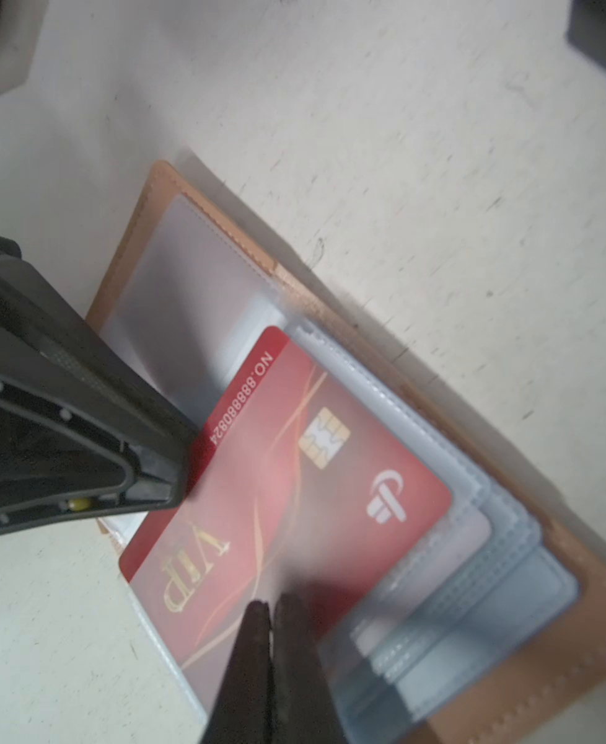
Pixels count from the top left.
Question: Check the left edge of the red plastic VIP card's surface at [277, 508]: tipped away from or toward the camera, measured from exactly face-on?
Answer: Away from the camera.

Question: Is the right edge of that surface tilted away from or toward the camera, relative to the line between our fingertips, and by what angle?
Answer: Toward the camera by 29°.

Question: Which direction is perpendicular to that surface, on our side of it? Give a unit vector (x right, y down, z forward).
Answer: [-0.35, -0.05, -0.94]

